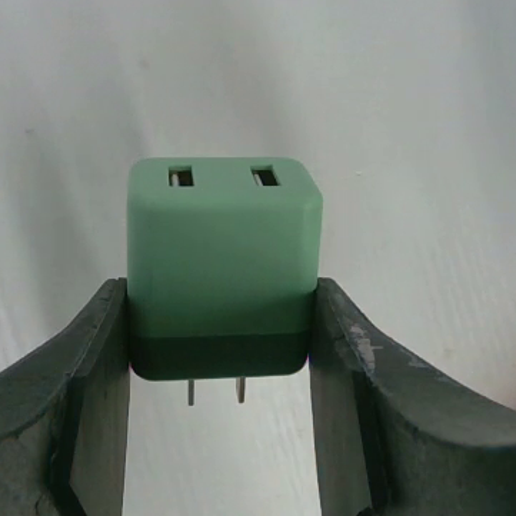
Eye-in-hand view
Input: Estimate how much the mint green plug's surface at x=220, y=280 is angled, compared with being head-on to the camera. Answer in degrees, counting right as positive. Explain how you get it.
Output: Normal (right, down, forward): [0.13, 0.38, -0.92]
Result: 4
